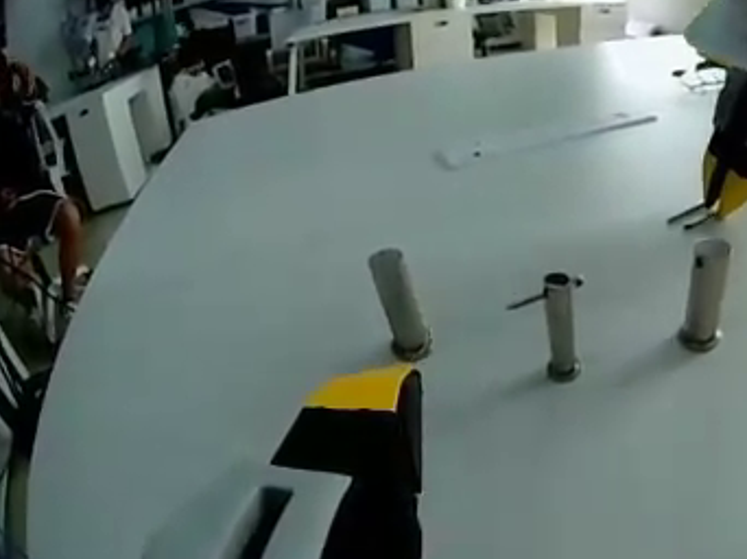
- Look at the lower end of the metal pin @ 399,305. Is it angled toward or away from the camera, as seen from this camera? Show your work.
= Ends: lower 418,359; upper 383,249
Axis, upper to lower (right, down, forward): (0.25, 0.82, 0.51)
Result: Away from the camera.
